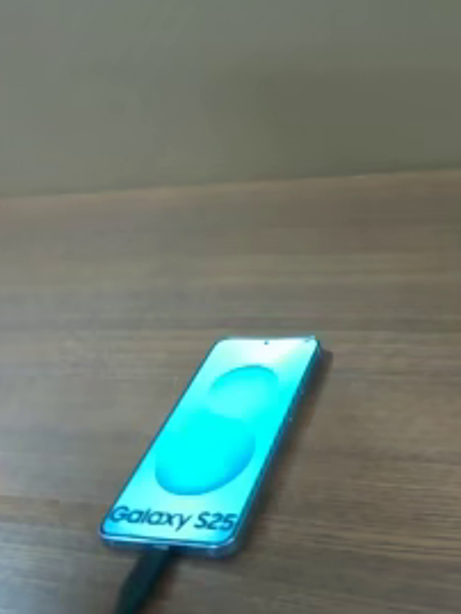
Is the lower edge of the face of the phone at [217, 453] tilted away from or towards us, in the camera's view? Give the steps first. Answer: Normal (right, down, forward): x=-0.28, y=-0.82, z=-0.50
Result: towards us
